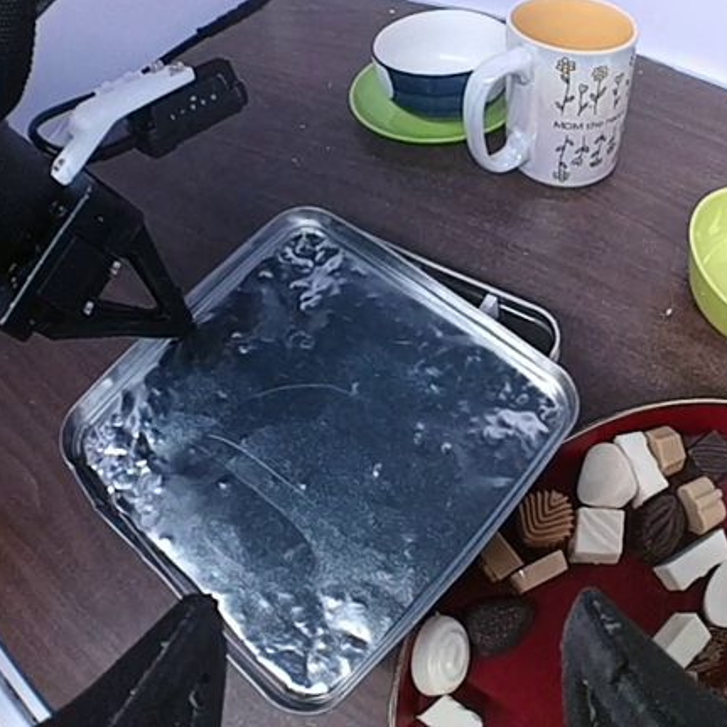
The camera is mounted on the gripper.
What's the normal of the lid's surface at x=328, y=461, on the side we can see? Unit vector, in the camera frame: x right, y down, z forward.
[-0.11, -0.43, -0.90]
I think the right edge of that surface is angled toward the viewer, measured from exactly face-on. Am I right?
Yes
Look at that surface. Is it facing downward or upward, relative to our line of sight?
Upward
